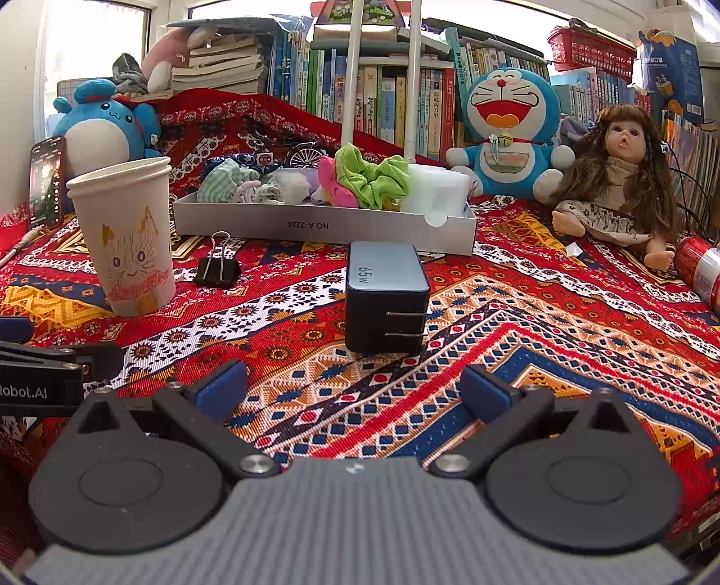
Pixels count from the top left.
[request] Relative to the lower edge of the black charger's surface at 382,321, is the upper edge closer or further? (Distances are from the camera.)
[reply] closer
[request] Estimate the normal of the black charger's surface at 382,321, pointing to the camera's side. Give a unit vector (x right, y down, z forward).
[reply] (0.02, 0.42, -0.91)
